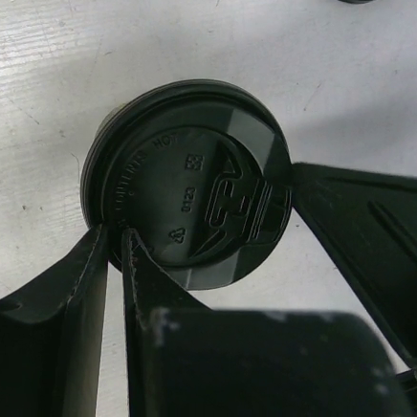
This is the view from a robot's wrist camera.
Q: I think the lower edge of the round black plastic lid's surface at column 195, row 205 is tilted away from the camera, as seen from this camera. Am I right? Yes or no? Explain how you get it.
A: Normal (right, down, forward): x=0.30, y=0.31, z=-0.90
Result: yes
